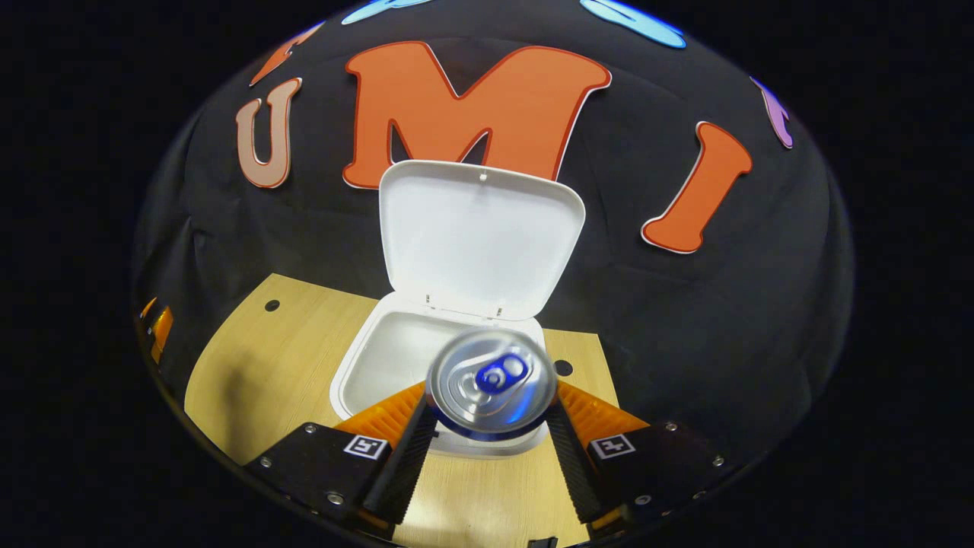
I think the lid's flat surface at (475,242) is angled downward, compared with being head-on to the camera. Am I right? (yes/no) Yes
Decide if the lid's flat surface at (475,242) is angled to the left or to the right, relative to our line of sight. To the left
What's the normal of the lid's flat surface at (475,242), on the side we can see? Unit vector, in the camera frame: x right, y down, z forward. x=-0.12, y=0.66, z=-0.74
